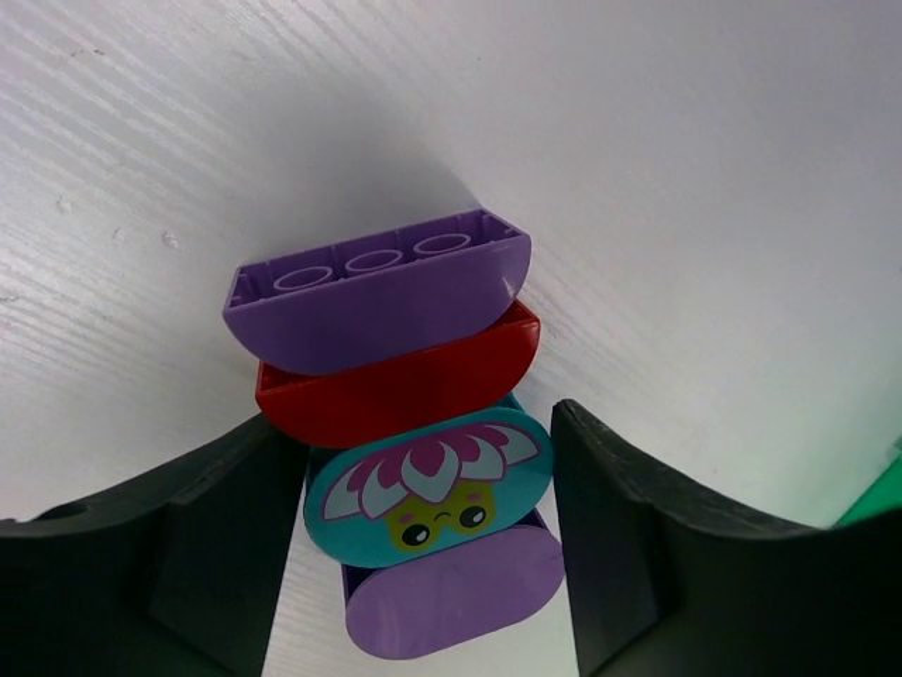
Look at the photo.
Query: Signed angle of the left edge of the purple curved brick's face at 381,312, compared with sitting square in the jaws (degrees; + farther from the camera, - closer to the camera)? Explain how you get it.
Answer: Normal (right, down, forward): x=0.25, y=0.42, z=-0.88
Line between the fingertips: x=1.00, y=0.00, z=0.01
Result: -14
